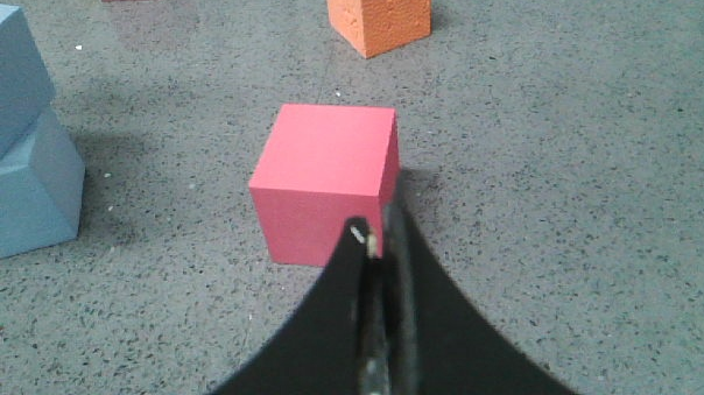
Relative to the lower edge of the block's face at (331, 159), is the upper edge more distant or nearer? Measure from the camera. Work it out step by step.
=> Normal (right, down, forward): x=-0.09, y=-0.65, z=-0.75
Result: More distant.
